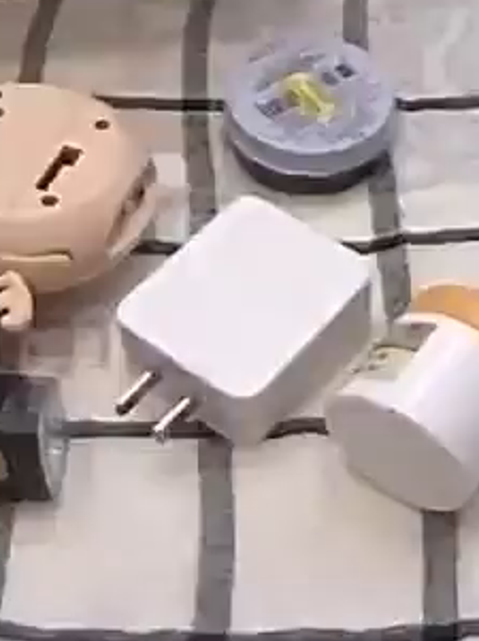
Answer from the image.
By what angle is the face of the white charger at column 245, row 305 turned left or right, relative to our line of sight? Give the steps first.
Normal (right, down, forward): (-0.04, -0.59, -0.81)
Result: left by 2°
